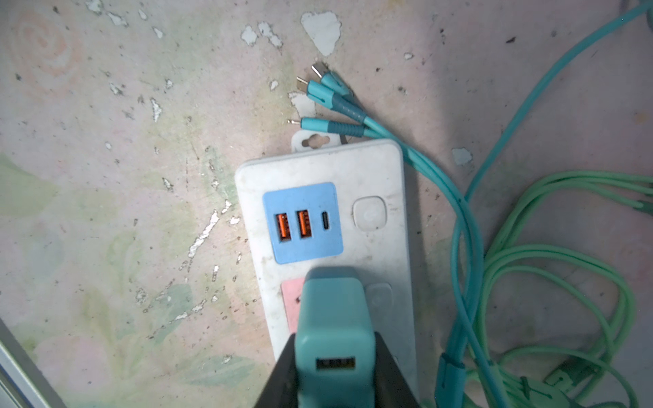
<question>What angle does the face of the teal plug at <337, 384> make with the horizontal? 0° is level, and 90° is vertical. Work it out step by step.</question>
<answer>Normal (right, down, forward): [0.02, 0.13, -0.99]
Up: [0.01, 0.19, -0.98]
Result: 3°.</answer>
